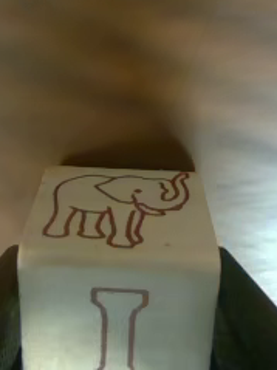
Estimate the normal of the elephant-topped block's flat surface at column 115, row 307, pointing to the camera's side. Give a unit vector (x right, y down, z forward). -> [0.04, 0.45, -0.89]
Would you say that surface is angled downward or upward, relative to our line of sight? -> down
